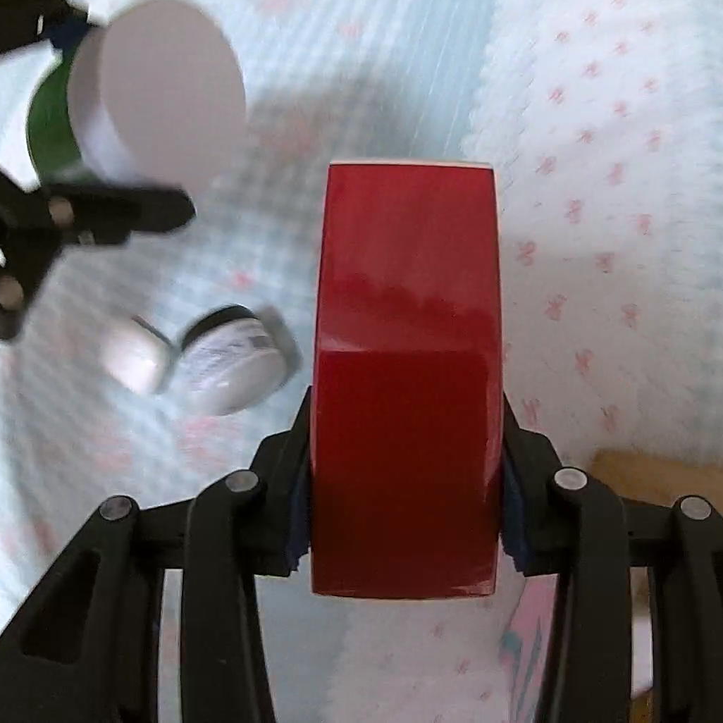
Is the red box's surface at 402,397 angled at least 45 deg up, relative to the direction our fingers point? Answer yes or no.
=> No
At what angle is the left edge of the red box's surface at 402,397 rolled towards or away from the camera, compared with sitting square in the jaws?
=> Away from the camera by 2 deg
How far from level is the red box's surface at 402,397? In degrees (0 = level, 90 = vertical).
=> 7 deg
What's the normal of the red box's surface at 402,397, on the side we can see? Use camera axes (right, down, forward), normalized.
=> x=-0.11, y=-0.06, z=-0.99
